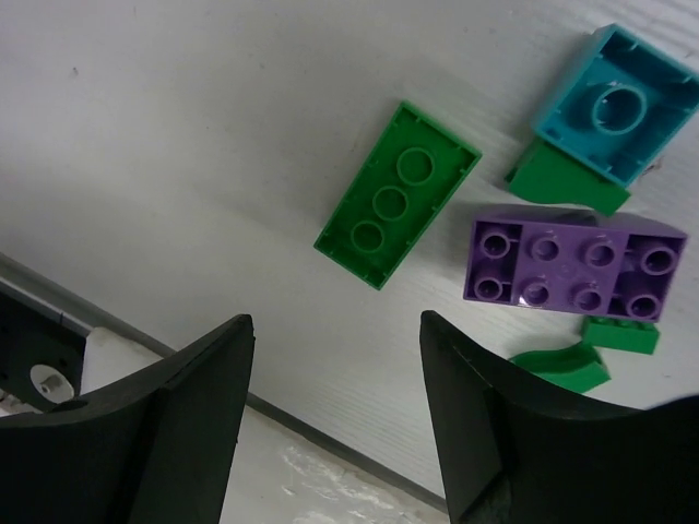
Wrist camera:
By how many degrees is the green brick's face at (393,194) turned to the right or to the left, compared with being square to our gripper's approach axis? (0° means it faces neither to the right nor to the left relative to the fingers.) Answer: left by 17°
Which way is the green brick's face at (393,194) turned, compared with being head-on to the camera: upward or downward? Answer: down
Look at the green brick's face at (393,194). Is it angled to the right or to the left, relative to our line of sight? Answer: left
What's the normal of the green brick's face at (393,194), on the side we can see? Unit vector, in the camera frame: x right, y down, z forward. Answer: x=-0.27, y=0.41, z=-0.87
